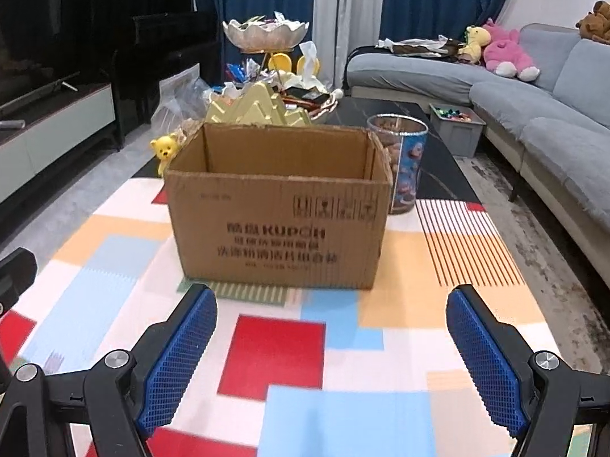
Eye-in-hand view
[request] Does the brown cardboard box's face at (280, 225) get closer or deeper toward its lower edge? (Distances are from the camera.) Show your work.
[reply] Normal (right, down, forward): x=-0.06, y=0.61, z=-0.79
Result: Deeper
